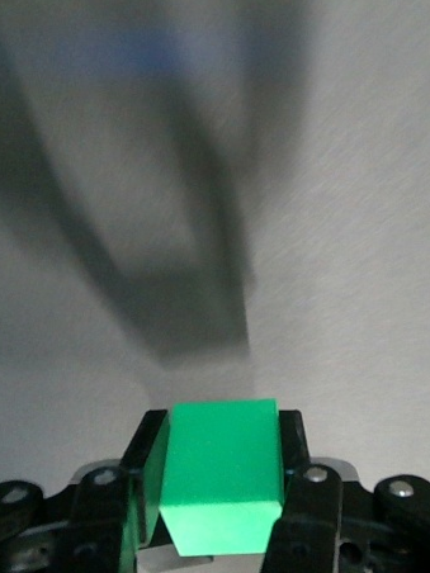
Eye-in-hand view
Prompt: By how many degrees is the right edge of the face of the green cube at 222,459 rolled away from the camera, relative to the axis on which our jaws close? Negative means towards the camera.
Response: -1

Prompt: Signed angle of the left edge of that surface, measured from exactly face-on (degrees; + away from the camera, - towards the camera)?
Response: 5

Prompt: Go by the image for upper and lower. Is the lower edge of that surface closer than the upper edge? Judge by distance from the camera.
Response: yes

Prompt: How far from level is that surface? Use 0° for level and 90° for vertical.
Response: 86 deg

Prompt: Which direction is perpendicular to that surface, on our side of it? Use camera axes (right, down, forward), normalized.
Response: [-0.08, -0.78, -0.62]

